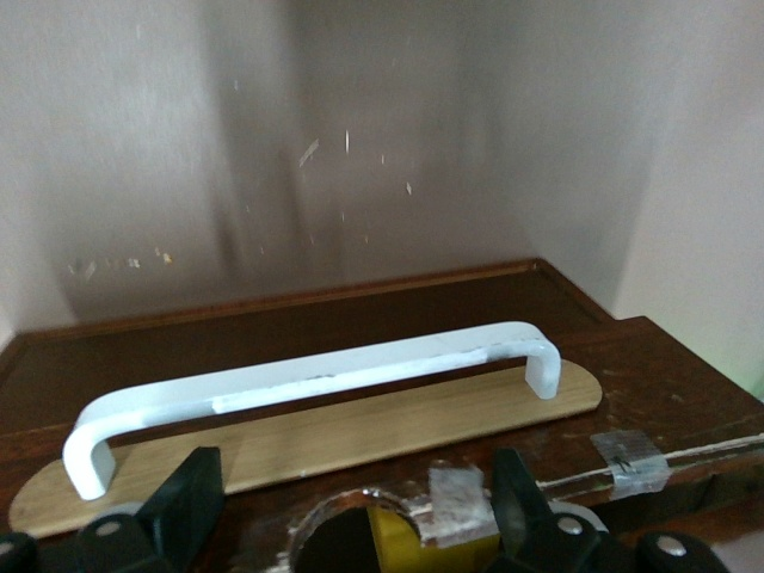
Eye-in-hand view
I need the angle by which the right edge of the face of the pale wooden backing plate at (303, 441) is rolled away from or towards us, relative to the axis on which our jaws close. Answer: 0°
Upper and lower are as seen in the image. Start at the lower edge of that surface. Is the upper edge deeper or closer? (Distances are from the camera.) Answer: Deeper
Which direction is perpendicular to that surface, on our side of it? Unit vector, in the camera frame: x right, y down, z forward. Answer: (-0.02, -0.84, -0.53)
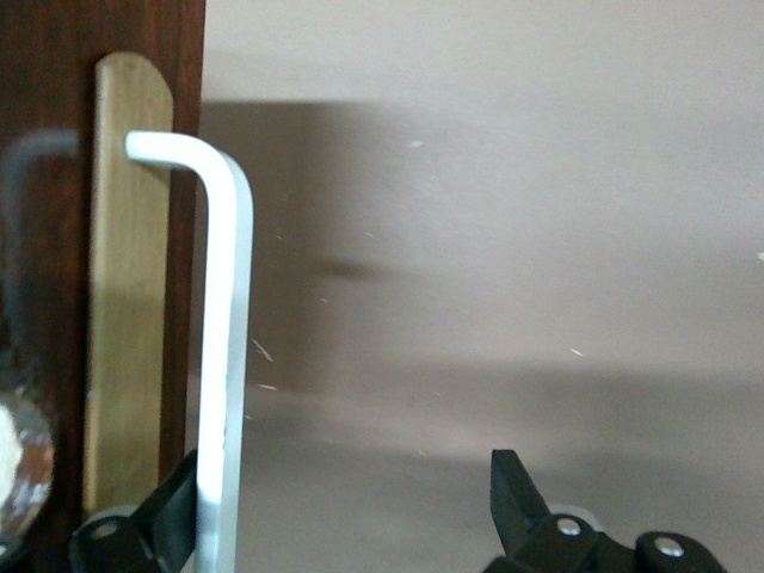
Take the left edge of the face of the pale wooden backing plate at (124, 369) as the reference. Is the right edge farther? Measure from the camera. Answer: Yes
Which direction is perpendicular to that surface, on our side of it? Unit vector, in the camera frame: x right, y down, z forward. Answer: (0.94, 0.05, -0.33)
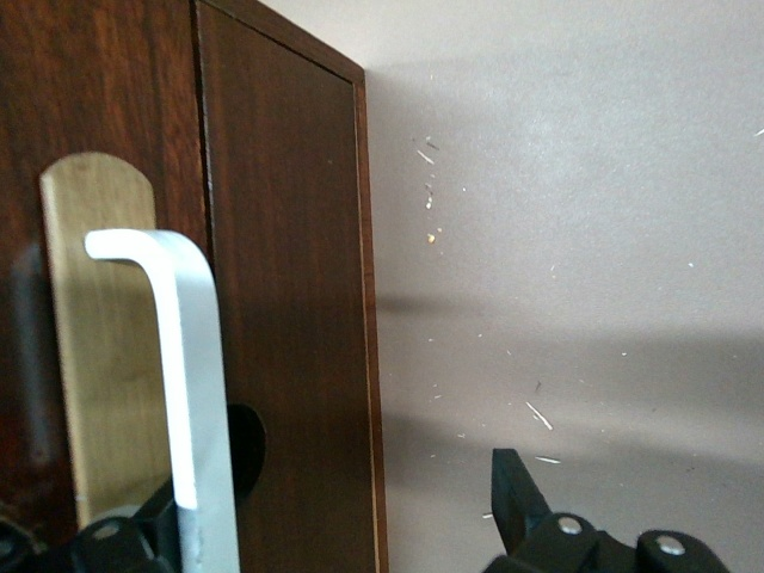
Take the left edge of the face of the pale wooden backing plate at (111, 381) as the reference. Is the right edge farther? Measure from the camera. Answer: Yes
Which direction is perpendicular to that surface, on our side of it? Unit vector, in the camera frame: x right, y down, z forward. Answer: (0.84, -0.01, -0.54)
